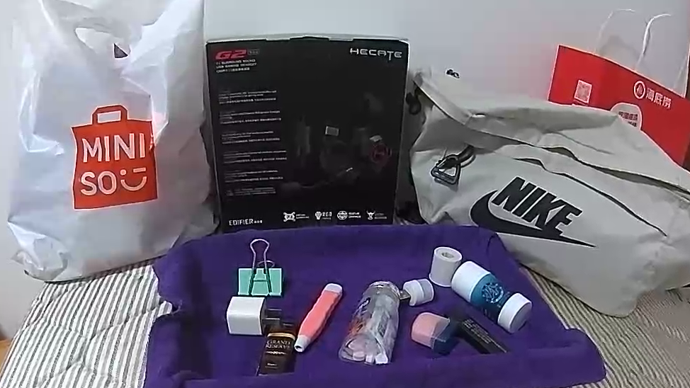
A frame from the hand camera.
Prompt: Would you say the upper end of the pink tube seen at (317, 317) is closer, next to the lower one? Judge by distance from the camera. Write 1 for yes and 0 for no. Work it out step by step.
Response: Ends: upper (337, 283); lower (296, 351)
Axis, lower to upper (right, down, forward): [0.33, -0.40, 0.86]
Result: 0

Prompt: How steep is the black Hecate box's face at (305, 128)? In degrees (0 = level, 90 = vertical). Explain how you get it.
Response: Normal (right, down, forward): [0.17, 0.38, -0.91]
Up: [0.04, -0.92, -0.38]
Result: 90°

